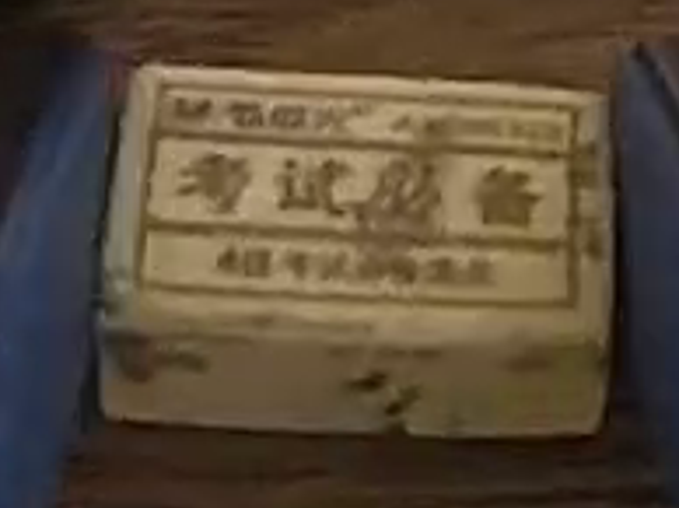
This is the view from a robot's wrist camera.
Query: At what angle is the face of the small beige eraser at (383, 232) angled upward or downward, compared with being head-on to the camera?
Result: 29° up
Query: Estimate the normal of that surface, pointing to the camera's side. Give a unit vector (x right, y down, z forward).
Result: (0.00, -0.48, -0.88)
